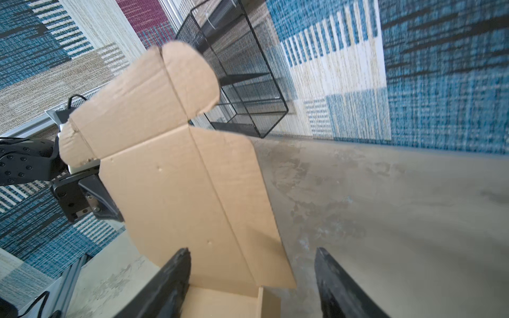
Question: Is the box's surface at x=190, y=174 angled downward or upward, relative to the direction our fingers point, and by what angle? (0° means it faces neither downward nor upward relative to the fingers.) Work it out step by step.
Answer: Normal (right, down, forward): [-0.39, 0.41, -0.82]
Fingers: [-0.02, -0.46, 0.89]
Result: 1° up.

